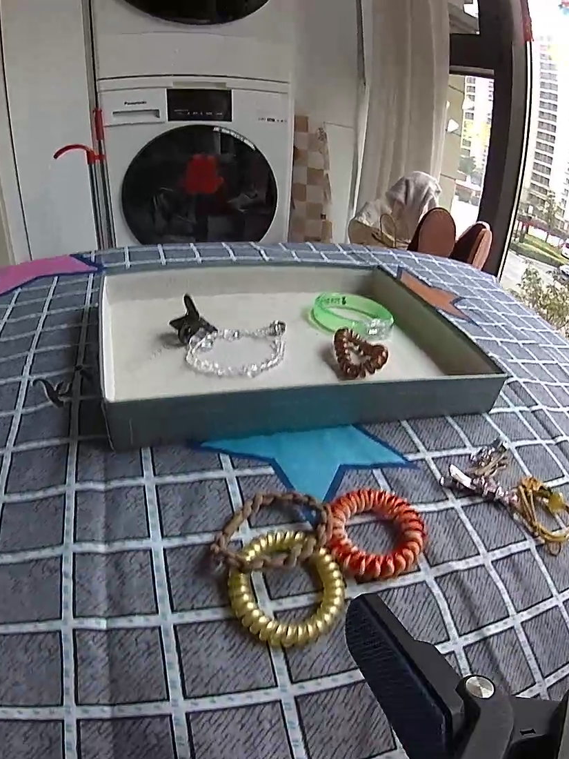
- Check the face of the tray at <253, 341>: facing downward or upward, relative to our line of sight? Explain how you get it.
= Normal (right, down, forward): [0.14, -0.82, -0.55]
Result: Up.
